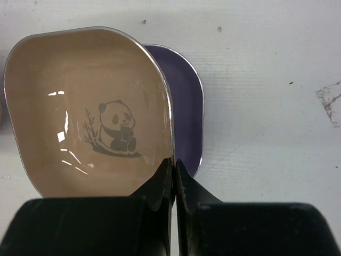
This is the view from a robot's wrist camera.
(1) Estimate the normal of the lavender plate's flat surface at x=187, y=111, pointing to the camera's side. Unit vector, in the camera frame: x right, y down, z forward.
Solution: x=-0.04, y=0.33, z=-0.94
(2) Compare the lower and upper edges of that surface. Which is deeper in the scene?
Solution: lower
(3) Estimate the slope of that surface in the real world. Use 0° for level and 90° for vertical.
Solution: 10°
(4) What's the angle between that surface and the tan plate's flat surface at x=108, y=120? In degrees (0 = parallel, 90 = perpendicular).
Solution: 11°
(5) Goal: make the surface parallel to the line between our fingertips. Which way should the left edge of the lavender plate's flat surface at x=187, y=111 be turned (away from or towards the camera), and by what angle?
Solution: turn it towards the camera by 1°
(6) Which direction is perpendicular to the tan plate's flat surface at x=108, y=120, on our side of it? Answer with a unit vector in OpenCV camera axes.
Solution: x=-0.20, y=0.22, z=-0.95
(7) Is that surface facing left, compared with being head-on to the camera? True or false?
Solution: true
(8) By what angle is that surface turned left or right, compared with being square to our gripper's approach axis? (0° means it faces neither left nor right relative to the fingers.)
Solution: left by 13°
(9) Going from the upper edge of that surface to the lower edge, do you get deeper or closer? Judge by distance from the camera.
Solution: deeper
